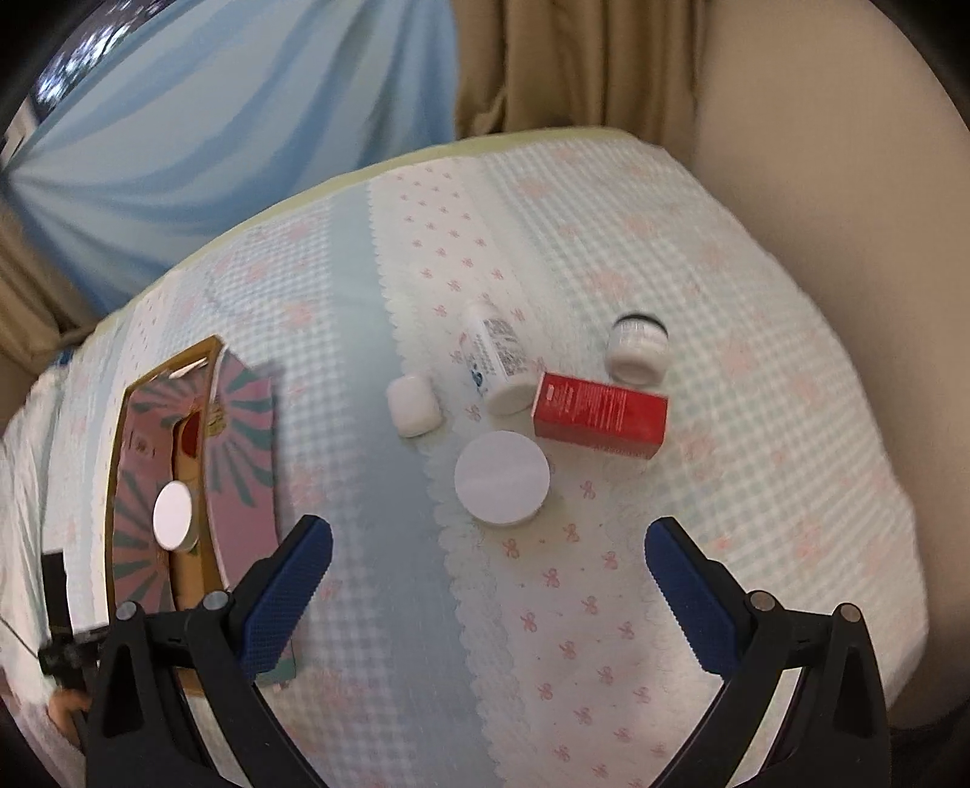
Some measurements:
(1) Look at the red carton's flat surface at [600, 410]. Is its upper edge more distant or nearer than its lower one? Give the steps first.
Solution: Normal (right, down, forward): x=-0.15, y=-0.45, z=-0.88
Result: more distant
